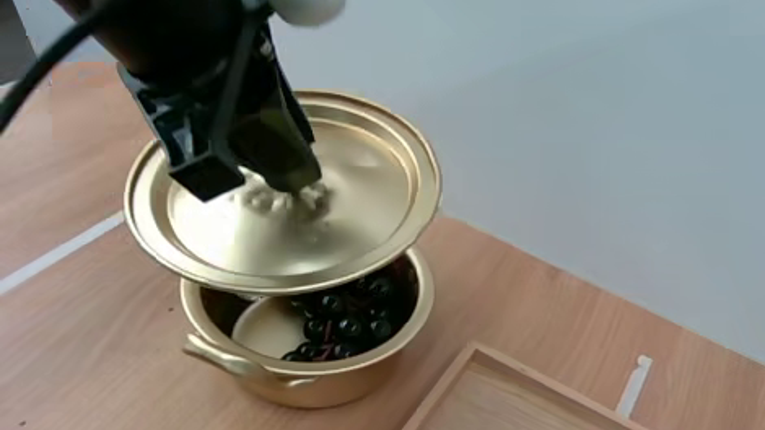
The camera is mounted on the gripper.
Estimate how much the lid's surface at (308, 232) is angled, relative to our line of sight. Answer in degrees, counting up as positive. 42
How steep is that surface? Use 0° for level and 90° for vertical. 11°
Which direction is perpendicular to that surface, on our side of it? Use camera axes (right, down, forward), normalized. x=-0.05, y=-0.68, z=-0.73
